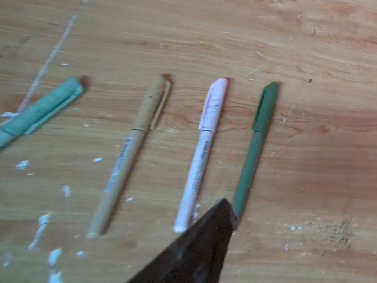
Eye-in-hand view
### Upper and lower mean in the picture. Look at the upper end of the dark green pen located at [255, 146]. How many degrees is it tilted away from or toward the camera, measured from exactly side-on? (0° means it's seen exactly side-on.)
19 deg away

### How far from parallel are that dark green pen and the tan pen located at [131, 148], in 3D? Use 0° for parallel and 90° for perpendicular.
5 deg

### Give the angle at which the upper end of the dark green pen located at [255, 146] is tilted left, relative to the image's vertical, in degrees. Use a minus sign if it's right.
-16

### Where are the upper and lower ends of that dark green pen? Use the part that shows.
[273, 81] and [233, 222]

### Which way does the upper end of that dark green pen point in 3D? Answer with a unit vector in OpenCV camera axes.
x=0.31, y=-0.91, z=0.28

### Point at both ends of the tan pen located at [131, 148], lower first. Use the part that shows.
[91, 238] and [164, 76]

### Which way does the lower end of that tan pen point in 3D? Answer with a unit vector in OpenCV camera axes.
x=-0.23, y=0.92, z=-0.31

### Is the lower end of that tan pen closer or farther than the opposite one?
closer

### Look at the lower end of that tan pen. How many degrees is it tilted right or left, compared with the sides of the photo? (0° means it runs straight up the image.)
24 deg left

